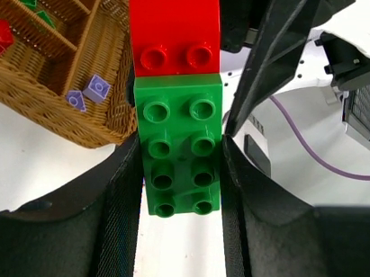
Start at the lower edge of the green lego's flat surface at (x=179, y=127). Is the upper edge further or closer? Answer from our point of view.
closer

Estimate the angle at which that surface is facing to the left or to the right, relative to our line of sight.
1 deg to the right

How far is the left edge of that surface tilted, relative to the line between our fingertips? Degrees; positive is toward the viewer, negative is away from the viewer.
4

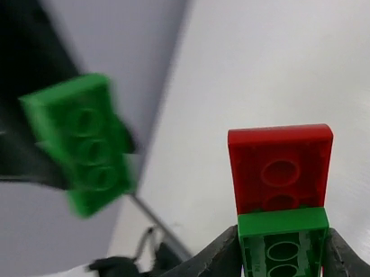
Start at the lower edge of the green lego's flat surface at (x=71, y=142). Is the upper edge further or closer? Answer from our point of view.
closer

